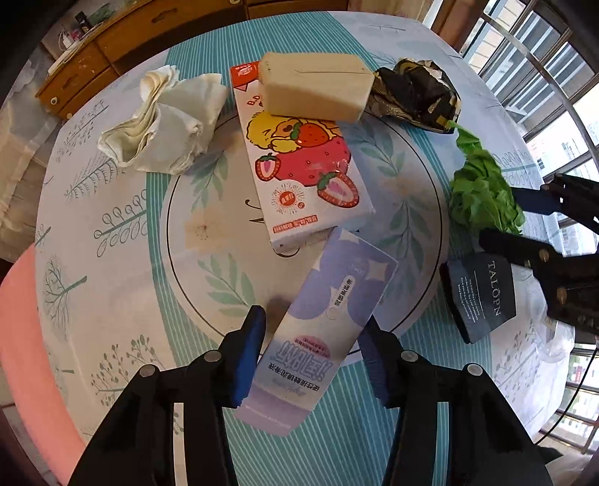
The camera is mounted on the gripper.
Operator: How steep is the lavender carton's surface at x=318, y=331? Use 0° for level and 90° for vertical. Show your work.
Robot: Normal (right, down, forward): (0.04, -0.24, -0.97)
Up: (-0.02, -0.19, -0.98)
Result: 4°.
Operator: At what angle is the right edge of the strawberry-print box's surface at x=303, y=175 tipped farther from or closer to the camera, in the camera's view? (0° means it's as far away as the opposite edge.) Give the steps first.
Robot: Normal (right, down, forward): (0.00, -0.20, -0.98)
Result: Farther by 1°.
